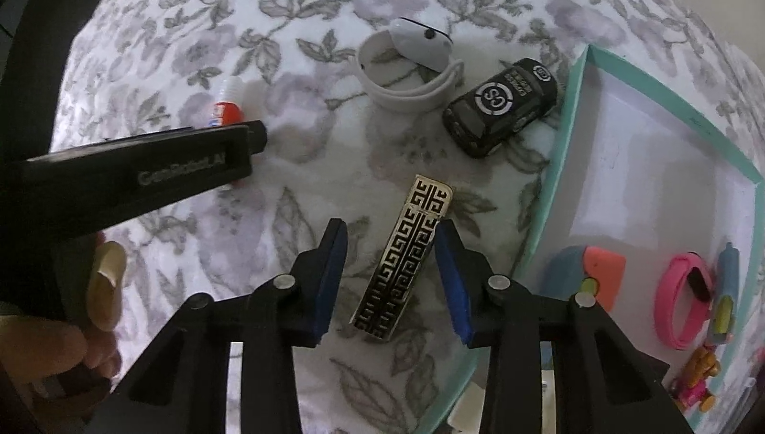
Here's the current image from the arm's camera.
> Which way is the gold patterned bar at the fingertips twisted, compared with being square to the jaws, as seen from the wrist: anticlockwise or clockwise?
Clockwise
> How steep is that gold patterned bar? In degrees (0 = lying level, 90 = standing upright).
5°
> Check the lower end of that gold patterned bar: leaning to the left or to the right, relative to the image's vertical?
Left
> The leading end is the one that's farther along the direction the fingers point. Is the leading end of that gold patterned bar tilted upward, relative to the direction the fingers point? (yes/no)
Yes
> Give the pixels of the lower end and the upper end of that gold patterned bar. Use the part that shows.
(x=368, y=333) and (x=437, y=180)
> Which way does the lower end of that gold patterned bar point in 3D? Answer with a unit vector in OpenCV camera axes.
(-0.39, 0.92, 0.05)
